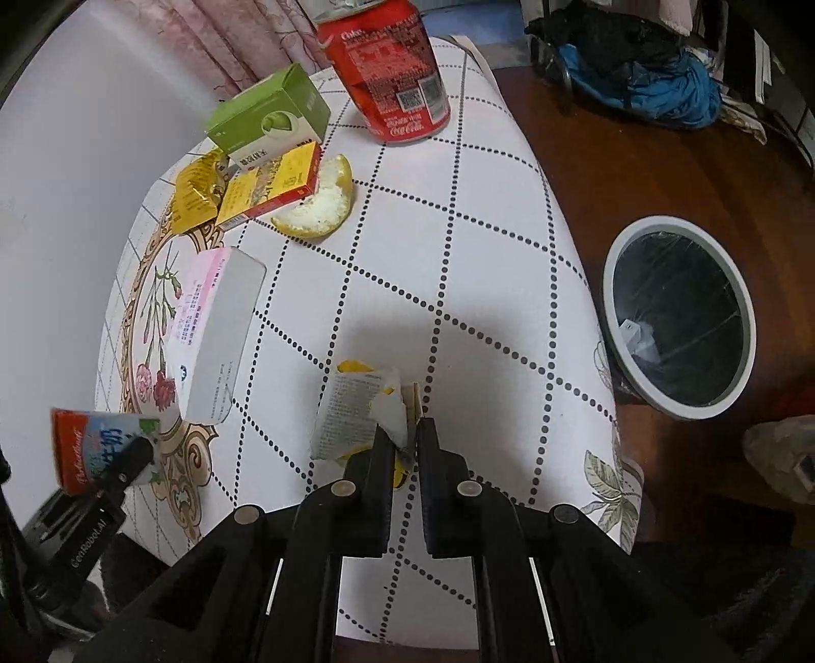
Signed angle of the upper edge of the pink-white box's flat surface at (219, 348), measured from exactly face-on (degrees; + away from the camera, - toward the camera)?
-7
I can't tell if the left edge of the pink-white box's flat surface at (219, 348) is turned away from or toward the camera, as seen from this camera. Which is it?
toward the camera
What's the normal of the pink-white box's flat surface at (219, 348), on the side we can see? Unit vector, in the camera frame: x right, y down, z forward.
[0.89, 0.08, -0.44]
